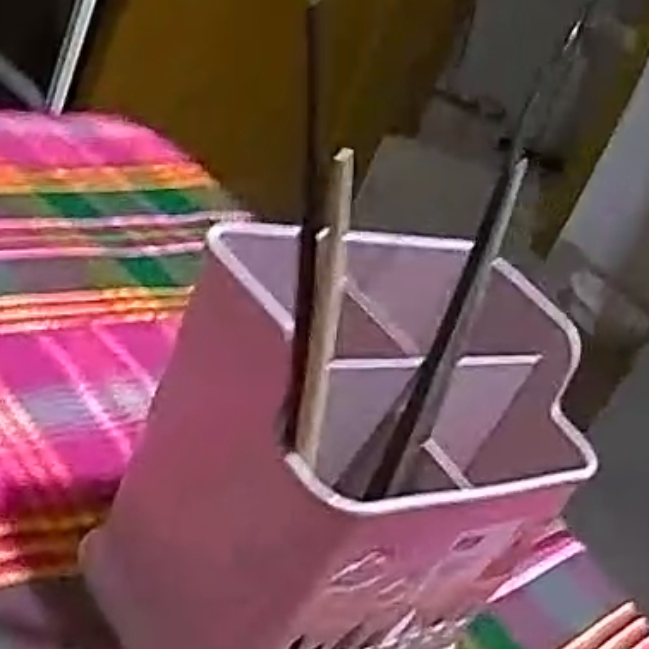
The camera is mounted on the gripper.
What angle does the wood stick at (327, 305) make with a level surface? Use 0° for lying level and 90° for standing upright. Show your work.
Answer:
Ends: lower (303, 462); upper (345, 147)
Axis, upper to lower (right, down, forward): x=-0.13, y=0.87, z=0.48
Up: x=0.43, y=-0.79, z=-0.44
Result: 72°.
